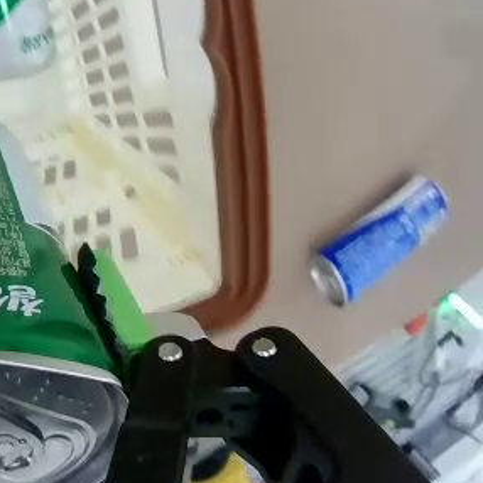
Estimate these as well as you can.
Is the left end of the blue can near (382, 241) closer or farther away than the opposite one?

closer

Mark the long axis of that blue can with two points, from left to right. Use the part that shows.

(320, 291) and (441, 189)

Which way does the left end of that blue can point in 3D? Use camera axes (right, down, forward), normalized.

x=-0.81, y=0.52, z=-0.27

